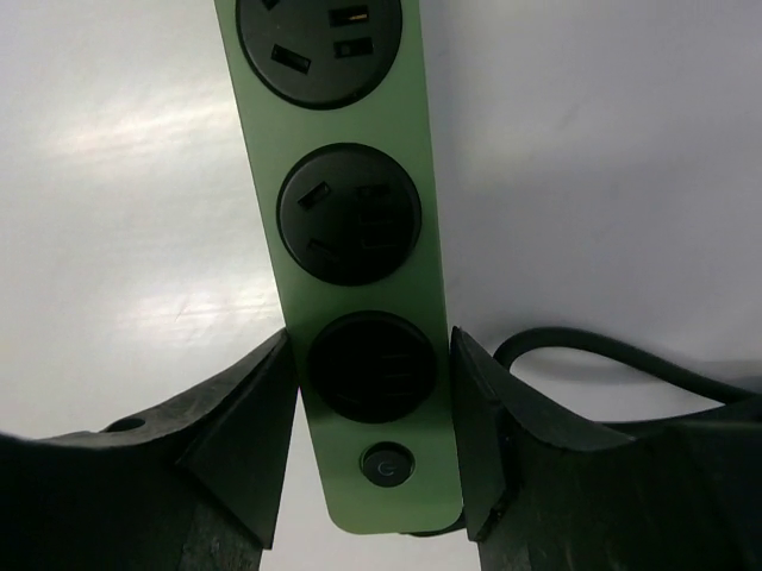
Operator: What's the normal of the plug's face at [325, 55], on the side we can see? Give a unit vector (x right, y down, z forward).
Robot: x=-0.01, y=0.36, z=-0.93
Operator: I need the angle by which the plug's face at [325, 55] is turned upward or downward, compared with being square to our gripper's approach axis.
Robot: Upward by 29°
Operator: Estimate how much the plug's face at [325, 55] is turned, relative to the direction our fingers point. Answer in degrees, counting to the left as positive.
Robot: -1
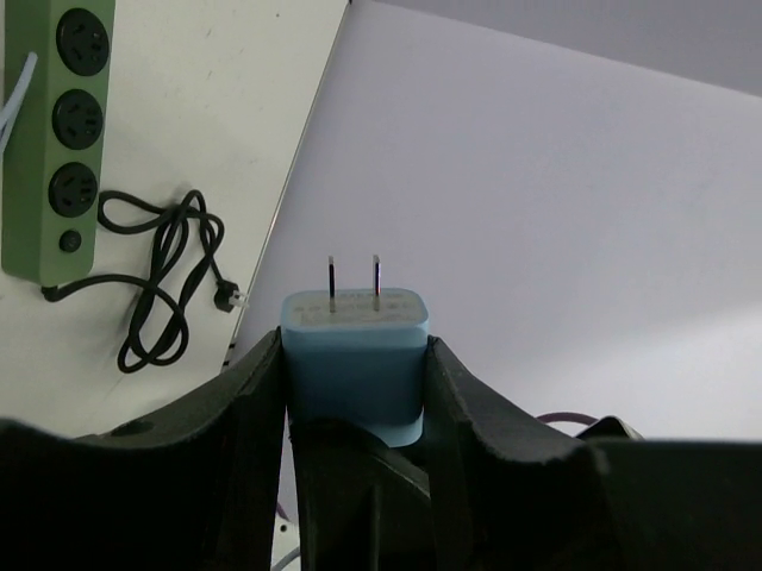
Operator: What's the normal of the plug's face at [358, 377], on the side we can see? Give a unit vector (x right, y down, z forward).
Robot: x=0.08, y=0.44, z=-0.89
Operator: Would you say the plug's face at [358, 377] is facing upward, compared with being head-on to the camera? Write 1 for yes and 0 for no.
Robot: 0
